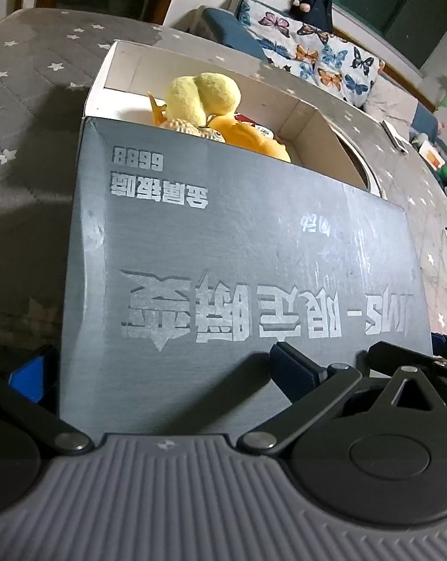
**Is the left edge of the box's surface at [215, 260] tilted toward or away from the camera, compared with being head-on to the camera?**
Toward the camera

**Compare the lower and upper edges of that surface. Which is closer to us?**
The lower edge

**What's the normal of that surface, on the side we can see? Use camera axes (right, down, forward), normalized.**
x=0.45, y=-0.23, z=-0.86

